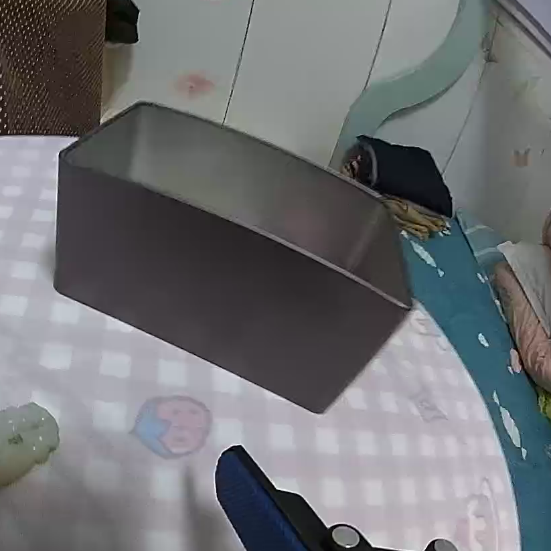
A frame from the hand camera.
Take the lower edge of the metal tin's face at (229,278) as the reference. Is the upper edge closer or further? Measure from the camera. closer
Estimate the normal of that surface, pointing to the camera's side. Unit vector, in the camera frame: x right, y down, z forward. (-0.13, 0.55, -0.82)
